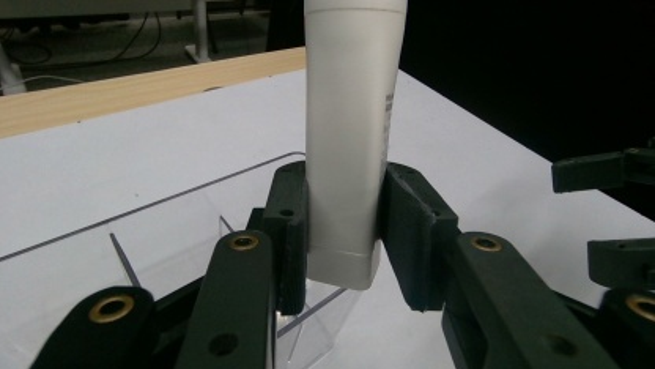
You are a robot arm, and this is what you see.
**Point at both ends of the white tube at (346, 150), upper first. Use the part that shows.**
(350, 0) and (342, 288)

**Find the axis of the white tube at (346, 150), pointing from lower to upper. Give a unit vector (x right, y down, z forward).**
x=0.01, y=-0.96, z=-0.29

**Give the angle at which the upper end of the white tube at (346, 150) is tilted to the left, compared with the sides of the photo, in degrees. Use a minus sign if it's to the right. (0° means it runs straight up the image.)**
-1

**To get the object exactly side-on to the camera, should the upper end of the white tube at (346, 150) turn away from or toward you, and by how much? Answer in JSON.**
{"turn": "away", "degrees": 13}

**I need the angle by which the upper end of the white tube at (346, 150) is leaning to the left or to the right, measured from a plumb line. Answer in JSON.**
{"direction": "left", "degrees": 18}

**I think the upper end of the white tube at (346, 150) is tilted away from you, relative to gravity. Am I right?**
yes

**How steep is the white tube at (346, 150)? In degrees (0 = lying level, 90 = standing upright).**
61°

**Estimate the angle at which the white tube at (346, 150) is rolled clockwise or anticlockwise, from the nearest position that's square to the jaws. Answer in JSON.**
{"direction": "none", "degrees": 0}

